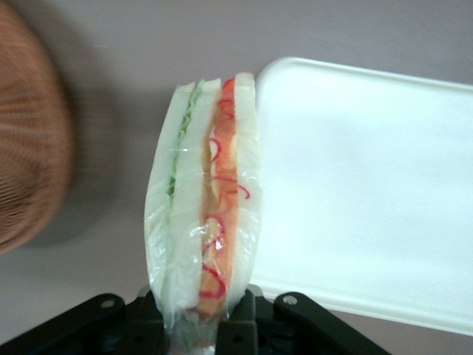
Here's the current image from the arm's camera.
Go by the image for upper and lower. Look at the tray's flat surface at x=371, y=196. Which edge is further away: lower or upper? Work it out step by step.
Normal (right, down, forward): x=-0.06, y=0.30, z=-0.95
Result: Lower
